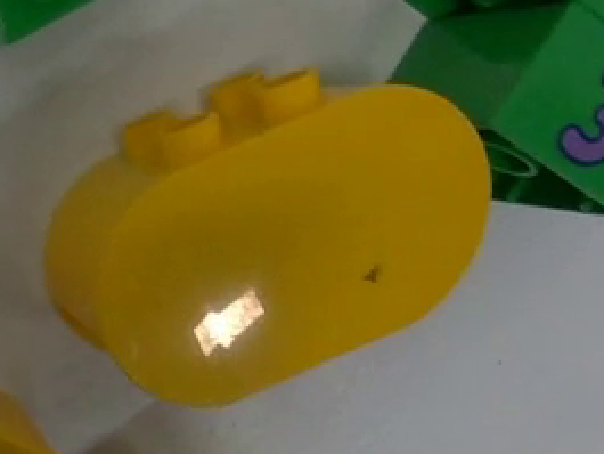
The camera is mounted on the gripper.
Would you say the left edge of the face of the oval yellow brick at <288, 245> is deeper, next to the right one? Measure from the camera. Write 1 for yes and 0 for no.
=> 0
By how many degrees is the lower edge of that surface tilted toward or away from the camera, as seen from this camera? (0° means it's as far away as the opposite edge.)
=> 10° away from the camera
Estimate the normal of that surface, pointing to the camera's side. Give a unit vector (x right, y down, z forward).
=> (0.49, 0.14, -0.86)
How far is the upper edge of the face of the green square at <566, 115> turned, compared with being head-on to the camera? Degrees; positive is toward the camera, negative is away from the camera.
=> 7
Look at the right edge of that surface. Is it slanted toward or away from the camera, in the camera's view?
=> away from the camera
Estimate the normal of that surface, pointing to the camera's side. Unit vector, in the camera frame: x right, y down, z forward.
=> (0.47, 0.16, -0.87)
